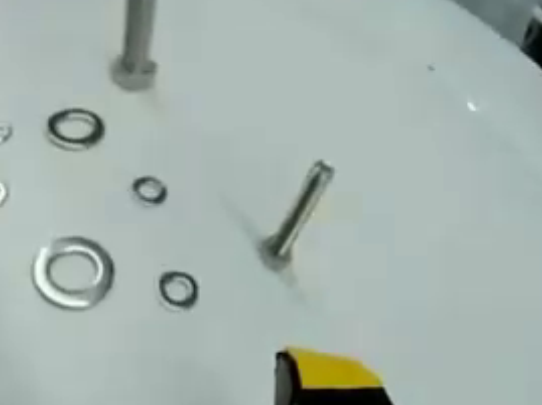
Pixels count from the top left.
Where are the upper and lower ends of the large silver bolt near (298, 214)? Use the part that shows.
(326, 163) and (267, 264)
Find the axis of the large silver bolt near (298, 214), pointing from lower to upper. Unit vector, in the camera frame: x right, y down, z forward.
(0.34, -0.65, -0.69)
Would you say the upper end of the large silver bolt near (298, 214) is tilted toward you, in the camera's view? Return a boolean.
true
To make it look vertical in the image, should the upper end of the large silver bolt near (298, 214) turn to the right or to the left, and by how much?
turn it left by 30°
